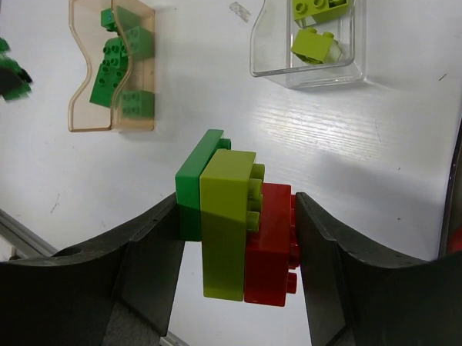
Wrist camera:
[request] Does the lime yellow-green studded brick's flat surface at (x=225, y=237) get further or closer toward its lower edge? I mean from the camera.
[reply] Further.
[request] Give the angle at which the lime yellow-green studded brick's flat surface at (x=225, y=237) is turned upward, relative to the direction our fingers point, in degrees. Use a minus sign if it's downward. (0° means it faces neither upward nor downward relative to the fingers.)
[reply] 33
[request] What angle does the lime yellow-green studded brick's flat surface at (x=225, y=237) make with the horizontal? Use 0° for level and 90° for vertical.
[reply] 26 degrees.
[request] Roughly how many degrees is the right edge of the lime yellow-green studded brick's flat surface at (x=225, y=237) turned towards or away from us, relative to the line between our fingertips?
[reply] 7 degrees towards.
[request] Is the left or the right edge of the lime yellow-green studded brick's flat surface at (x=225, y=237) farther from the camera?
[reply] Left.
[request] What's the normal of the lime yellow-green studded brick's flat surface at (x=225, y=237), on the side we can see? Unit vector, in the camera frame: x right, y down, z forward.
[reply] (-0.20, 0.33, -0.92)
